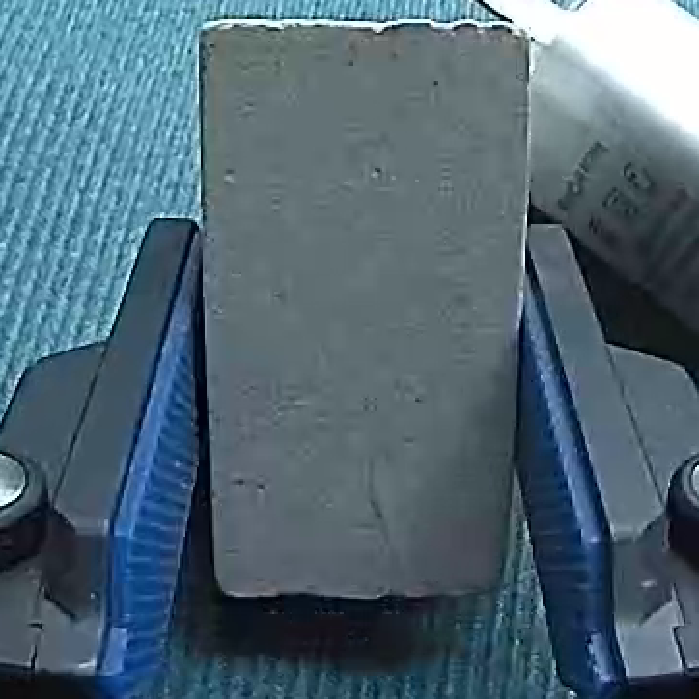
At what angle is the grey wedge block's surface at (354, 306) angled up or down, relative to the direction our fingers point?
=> 14° up.
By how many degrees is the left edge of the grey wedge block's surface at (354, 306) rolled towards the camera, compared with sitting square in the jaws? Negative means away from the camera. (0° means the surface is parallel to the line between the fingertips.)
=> -1
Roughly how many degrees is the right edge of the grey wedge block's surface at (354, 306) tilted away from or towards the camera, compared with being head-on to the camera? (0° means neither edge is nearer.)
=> 0°.
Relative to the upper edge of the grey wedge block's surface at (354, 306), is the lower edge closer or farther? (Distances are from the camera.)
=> Farther.
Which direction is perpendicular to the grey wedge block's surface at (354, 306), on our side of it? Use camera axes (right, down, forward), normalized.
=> x=0.00, y=0.35, z=-0.94
